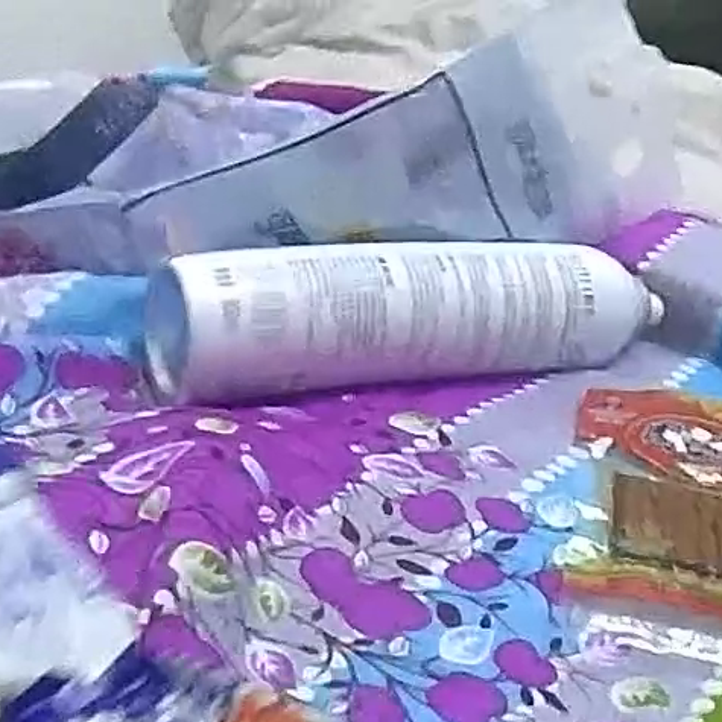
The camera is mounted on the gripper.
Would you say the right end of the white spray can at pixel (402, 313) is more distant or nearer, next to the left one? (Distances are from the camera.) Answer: More distant.
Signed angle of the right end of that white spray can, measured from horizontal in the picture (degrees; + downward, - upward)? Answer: -3
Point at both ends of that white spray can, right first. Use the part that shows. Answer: (660, 310) and (145, 337)
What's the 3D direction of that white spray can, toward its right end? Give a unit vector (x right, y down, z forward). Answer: (0.89, -0.06, 0.46)
